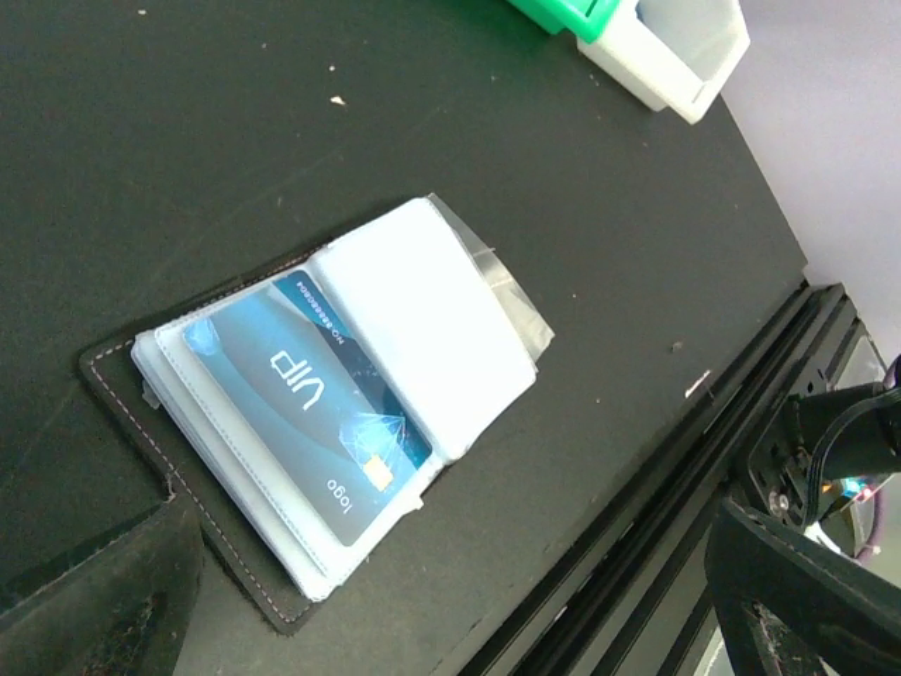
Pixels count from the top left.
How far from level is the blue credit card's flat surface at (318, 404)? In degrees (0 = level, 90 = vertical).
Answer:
5 degrees
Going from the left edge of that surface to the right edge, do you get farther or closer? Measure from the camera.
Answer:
farther
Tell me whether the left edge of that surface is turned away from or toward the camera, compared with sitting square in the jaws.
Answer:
toward the camera
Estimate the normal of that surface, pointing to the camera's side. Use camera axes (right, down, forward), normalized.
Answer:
x=0.65, y=-0.34, z=-0.68
